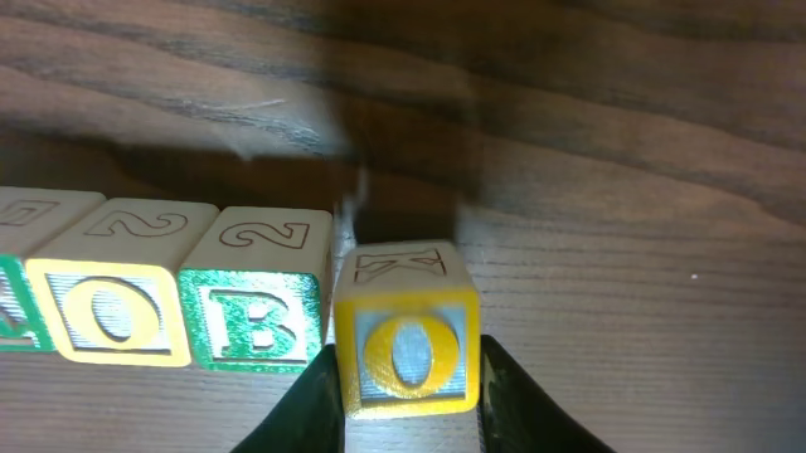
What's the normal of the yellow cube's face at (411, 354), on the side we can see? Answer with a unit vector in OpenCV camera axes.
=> (0.07, 0.18, -0.98)
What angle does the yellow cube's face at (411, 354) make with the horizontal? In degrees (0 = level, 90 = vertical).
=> 18°
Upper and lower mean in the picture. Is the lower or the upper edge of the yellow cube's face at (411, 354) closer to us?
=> upper
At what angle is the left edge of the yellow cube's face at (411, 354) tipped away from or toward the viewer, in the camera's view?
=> 6° toward
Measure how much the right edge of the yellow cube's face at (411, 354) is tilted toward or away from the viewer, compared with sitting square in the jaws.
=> 4° away
